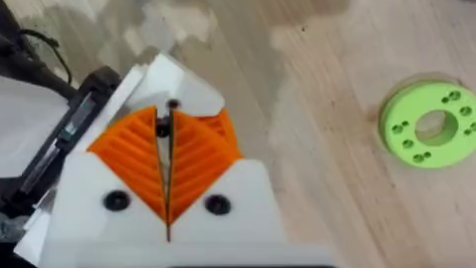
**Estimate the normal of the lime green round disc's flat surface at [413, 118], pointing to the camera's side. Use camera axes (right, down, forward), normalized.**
(0.03, 0.33, -0.94)

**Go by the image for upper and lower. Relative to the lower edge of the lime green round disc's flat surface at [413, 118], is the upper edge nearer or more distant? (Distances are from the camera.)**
nearer

